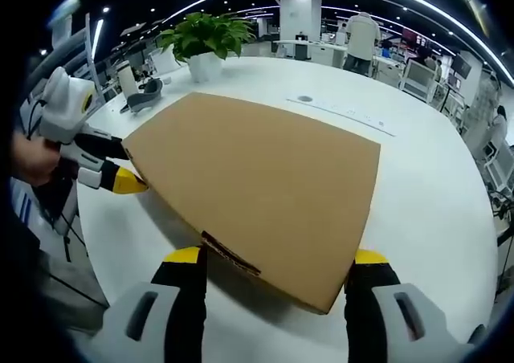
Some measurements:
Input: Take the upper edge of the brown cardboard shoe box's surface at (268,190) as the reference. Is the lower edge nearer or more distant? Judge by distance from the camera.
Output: Nearer
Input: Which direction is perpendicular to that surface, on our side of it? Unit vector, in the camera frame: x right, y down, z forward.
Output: (-0.11, -0.60, -0.79)
